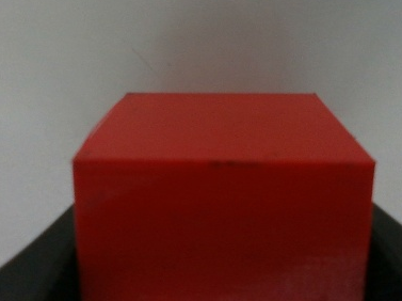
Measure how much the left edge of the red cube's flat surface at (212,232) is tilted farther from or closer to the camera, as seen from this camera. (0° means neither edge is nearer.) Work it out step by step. Normal (right, down, forward): (0.06, 0.34, -0.94)
Result: closer by 5°
